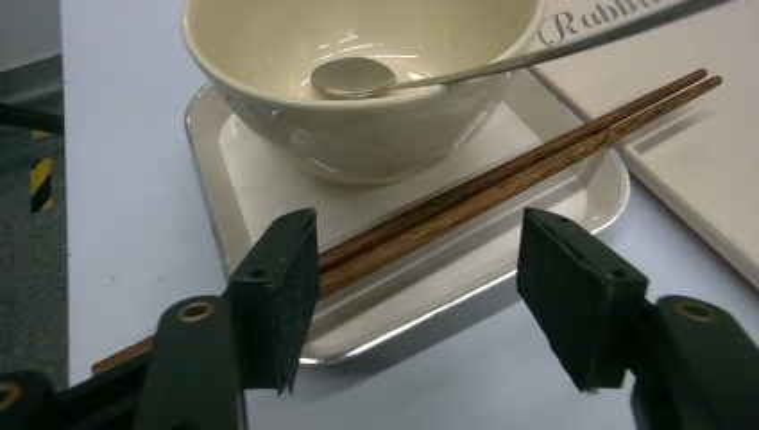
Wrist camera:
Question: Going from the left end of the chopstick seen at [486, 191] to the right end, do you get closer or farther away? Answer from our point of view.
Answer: Farther away

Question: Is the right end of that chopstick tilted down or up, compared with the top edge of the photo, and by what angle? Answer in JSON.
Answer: {"direction": "up", "degrees": 27}

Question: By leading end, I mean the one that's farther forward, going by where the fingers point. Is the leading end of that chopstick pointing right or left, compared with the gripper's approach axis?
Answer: Right

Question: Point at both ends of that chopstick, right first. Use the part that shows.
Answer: [717, 72] and [312, 280]

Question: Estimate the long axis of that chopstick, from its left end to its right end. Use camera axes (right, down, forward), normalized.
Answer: (0.87, -0.43, 0.23)

